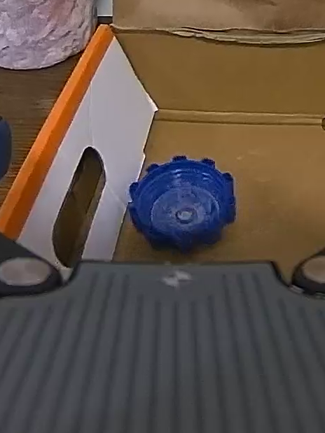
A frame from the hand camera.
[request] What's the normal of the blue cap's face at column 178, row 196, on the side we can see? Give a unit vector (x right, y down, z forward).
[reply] x=-0.11, y=-0.54, z=-0.83
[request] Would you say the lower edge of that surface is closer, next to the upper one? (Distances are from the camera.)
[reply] yes
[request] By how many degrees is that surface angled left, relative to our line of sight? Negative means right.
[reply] 6
